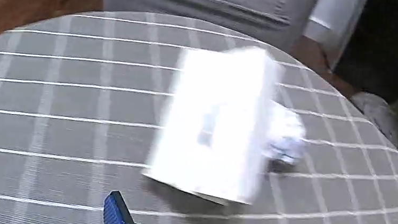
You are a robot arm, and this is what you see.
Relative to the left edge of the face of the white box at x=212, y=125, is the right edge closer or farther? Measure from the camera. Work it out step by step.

Normal (right, down, forward): [-0.45, -0.33, -0.83]
Result: Closer

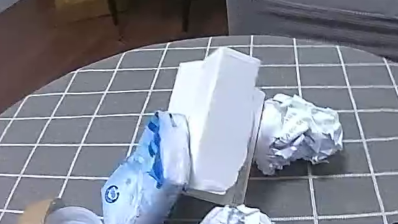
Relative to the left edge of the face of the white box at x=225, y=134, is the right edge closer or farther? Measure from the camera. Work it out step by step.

Normal (right, down, forward): [0.42, -0.16, -0.89]
Result: Farther

